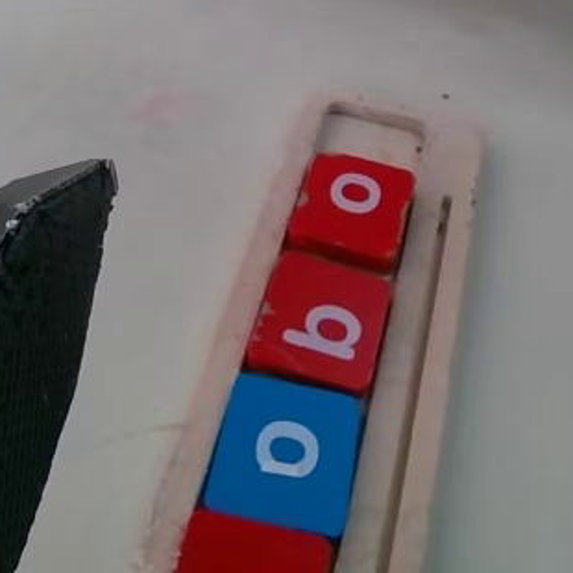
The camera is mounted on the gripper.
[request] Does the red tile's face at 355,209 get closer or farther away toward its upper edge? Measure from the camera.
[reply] farther away
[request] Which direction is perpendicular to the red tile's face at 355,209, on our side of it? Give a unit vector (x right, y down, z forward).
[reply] [0.03, -0.44, -0.90]
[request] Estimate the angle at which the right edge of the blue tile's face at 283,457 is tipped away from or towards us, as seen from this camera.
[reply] away from us by 3 degrees
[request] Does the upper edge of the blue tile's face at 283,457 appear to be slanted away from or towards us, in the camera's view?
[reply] away from us
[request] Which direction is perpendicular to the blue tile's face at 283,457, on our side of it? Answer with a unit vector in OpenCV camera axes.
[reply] [0.06, -0.48, -0.88]
